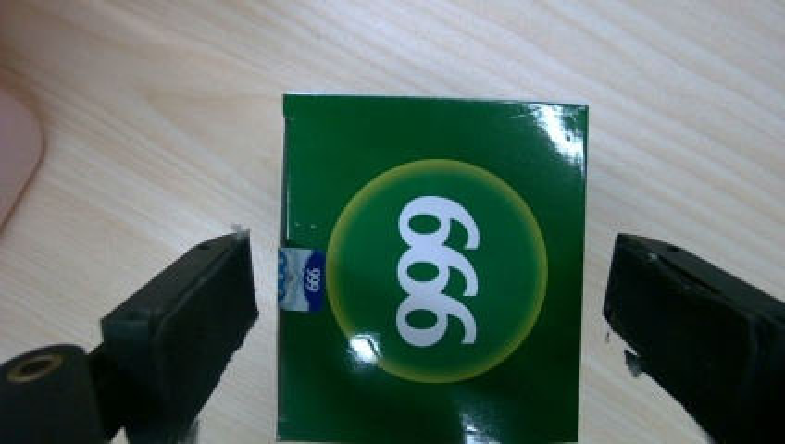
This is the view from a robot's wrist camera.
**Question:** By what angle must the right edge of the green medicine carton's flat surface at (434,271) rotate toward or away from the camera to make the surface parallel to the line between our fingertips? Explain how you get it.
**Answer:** Normal (right, down, forward): (0.01, 0.02, -1.00)
Line between the fingertips: (1.00, 0.01, 0.01)
Result: 0°

